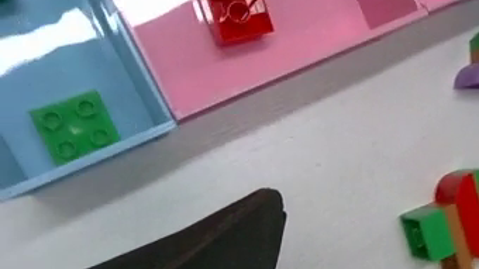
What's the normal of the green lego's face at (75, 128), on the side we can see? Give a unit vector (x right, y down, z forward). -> (0.24, -0.05, -0.97)
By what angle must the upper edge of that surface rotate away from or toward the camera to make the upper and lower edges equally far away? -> turn it 3° toward the camera
